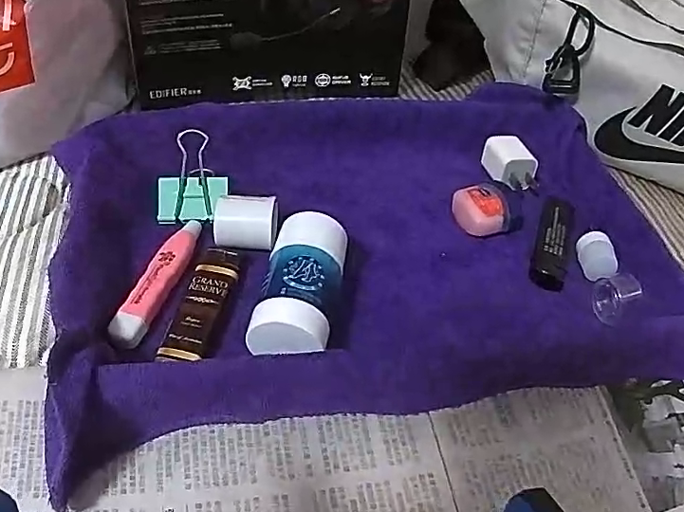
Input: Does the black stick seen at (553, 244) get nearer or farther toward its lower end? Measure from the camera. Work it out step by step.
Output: Ends: lower (545, 290); upper (559, 198)
Axis, upper to lower (right, down, forward): [-0.36, 0.64, -0.68]
Result: Nearer
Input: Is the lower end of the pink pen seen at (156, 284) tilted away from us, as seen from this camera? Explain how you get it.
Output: Ends: lower (117, 345); upper (196, 223)
Axis, upper to lower (right, down, forward): [-0.26, 0.66, -0.71]
Result: No
